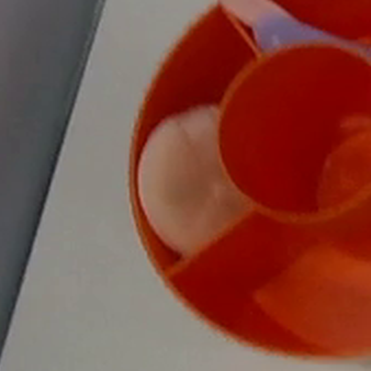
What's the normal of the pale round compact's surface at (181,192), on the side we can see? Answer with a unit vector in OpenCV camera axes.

(-0.20, -0.16, -0.97)

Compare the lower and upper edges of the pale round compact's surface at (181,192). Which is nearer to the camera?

The lower edge

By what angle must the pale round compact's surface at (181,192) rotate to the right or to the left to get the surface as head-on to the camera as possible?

Turn it to the right by 12 degrees

